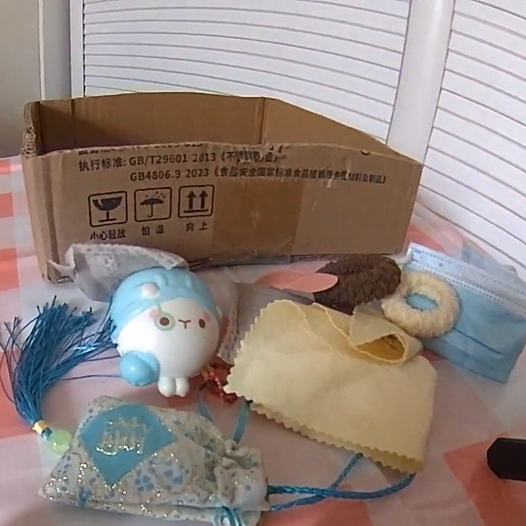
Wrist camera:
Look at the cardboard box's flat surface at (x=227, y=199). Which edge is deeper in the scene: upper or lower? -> lower
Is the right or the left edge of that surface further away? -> right
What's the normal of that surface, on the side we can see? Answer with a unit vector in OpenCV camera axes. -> (0.42, 0.49, -0.77)
